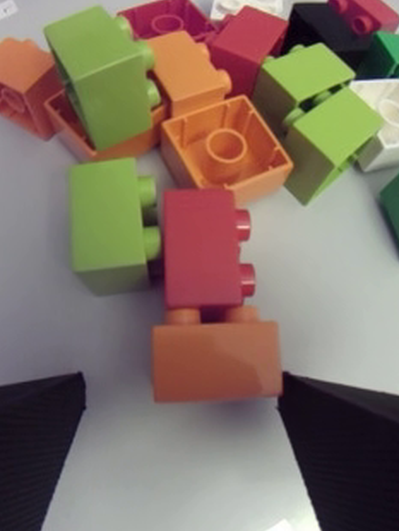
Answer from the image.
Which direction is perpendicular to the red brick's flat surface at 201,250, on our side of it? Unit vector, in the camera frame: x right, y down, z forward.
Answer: x=0.06, y=-0.26, z=-0.96
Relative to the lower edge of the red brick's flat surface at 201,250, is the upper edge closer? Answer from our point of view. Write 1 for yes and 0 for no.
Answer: 0
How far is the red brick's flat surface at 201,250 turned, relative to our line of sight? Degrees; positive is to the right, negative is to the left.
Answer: 4
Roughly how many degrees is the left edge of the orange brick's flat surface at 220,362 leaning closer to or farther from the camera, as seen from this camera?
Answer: 7° closer to the camera
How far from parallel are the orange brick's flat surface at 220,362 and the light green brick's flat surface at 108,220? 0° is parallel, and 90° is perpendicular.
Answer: 3°
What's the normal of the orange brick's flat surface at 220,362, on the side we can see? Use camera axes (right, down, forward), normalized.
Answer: x=0.06, y=-0.22, z=-0.97
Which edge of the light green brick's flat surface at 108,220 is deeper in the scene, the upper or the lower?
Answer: The upper edge
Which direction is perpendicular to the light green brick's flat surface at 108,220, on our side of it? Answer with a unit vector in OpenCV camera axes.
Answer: x=0.05, y=-0.27, z=-0.96
